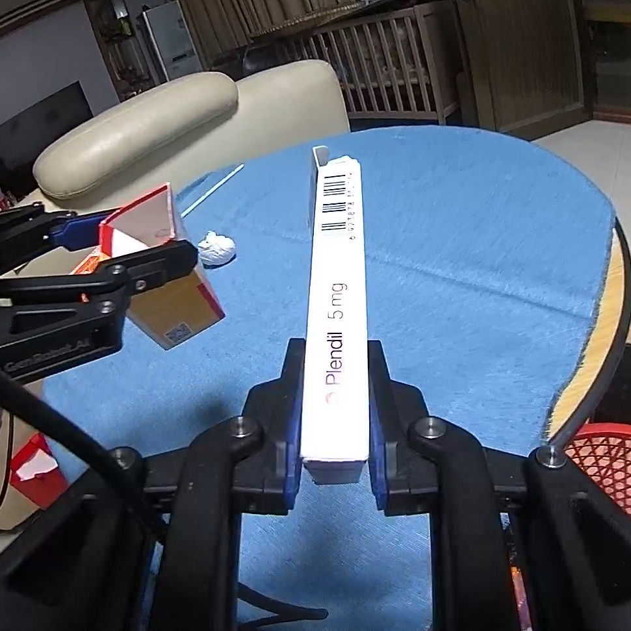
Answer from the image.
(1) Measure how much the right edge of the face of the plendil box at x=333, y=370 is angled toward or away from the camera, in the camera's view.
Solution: 3° toward the camera.
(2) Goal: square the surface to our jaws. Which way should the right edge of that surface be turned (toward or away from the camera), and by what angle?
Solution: Turn it 3° away from the camera.
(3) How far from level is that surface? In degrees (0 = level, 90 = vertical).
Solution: 18°.
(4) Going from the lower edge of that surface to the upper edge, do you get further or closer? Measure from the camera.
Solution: Further.
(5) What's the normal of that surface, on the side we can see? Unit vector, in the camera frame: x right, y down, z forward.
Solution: (-0.08, -0.56, -0.83)
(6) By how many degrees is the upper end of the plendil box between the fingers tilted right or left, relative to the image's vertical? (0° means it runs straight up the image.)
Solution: 3° right.
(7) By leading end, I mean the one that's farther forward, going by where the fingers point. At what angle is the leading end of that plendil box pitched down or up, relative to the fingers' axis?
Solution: 32° up.
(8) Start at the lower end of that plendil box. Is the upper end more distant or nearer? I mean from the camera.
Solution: More distant.
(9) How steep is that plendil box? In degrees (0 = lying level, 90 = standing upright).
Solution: 14°.
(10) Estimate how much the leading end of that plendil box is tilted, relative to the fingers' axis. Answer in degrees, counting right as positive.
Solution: 3
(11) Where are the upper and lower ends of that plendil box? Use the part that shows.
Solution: x=344, y=149 and x=329, y=484
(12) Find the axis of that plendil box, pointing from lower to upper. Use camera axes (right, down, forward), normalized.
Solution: (0.07, -0.84, 0.54)
